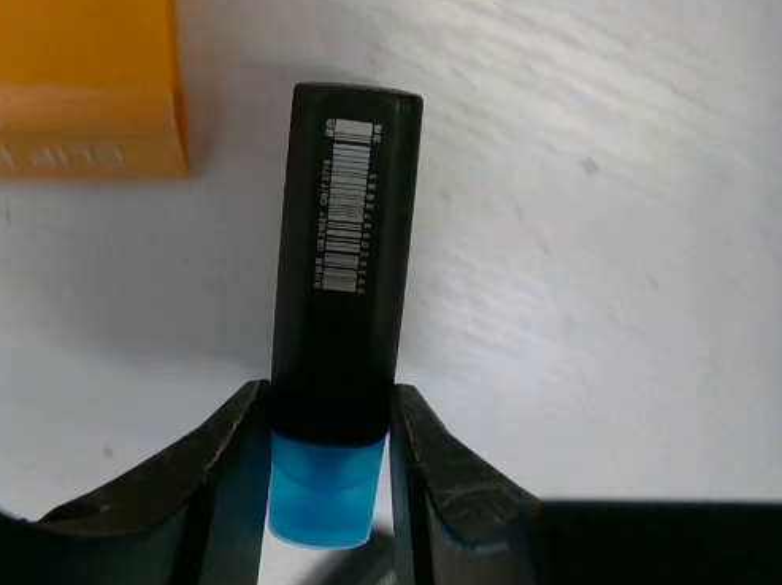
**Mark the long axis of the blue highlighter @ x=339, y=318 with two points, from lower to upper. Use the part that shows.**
x=321, y=548 and x=357, y=86

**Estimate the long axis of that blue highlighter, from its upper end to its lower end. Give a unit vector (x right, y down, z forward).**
x=-0.10, y=0.97, z=0.21

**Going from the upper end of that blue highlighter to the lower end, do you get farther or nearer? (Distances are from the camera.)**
farther

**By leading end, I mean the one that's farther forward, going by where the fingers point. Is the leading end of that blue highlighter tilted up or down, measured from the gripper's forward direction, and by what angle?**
55 degrees up

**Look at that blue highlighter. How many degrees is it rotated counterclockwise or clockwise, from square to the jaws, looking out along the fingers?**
6 degrees clockwise

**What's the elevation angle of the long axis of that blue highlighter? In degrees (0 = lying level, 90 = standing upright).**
8 degrees

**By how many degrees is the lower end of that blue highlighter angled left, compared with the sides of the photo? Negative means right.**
4

